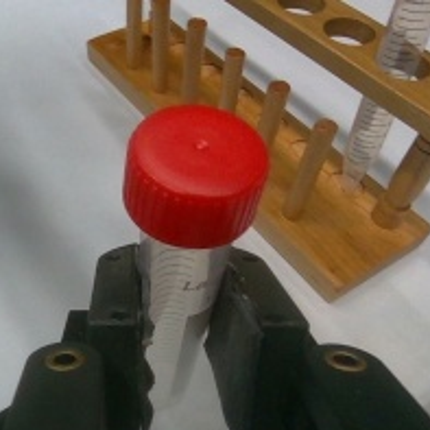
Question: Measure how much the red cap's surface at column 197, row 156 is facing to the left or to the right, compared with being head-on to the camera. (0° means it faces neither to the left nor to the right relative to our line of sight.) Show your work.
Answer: Normal (right, down, forward): (0.17, -0.60, -0.78)
Result: 11° to the right

